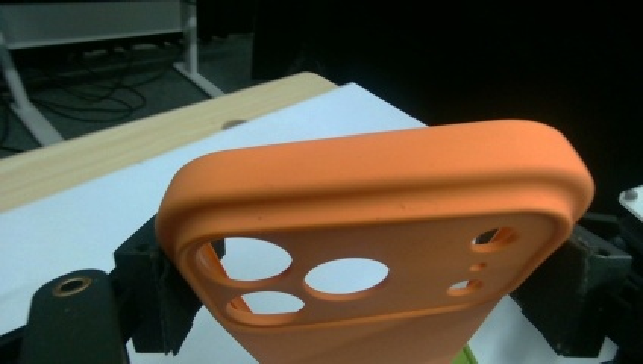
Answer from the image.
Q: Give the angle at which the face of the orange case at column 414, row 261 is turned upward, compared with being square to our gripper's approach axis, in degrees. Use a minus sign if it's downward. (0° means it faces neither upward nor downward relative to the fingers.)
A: -28
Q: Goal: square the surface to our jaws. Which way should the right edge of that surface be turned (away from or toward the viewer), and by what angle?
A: Turn it toward the viewer by 3 deg
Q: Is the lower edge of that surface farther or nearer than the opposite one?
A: Farther
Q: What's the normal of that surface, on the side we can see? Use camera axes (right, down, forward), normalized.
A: [0.05, 0.71, -0.70]
